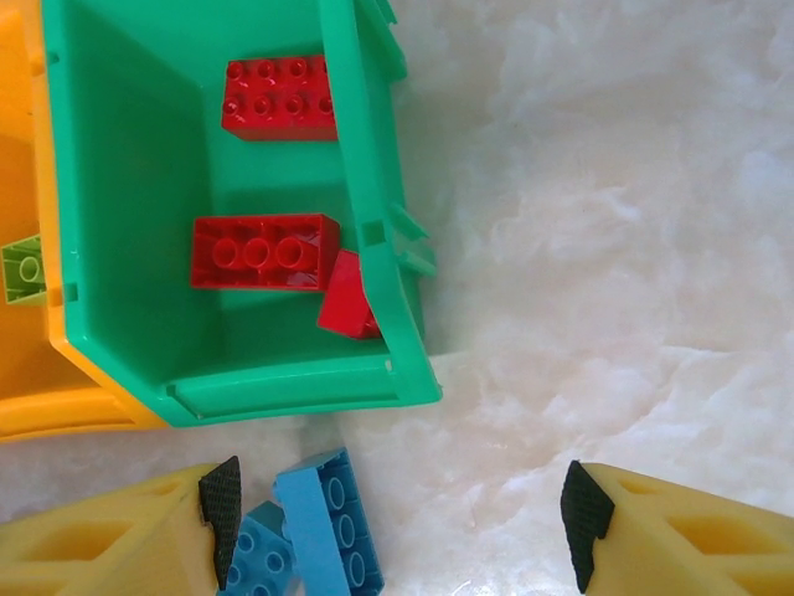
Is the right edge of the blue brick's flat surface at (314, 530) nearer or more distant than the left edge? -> Nearer.
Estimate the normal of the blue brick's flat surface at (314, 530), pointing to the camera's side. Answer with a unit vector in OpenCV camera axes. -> [-0.25, -0.07, -0.97]
